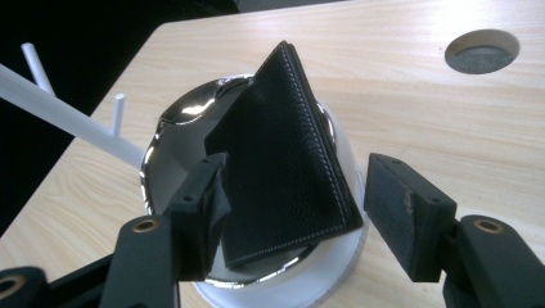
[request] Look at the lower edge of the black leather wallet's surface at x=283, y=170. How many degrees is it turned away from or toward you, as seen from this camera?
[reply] 1° toward me
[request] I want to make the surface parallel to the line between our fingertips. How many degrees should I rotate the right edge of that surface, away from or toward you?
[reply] turn it 50° away from me
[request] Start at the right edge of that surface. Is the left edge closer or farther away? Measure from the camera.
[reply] farther away
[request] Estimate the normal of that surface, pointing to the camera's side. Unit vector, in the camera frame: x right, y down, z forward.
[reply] x=-0.76, y=-0.05, z=-0.65
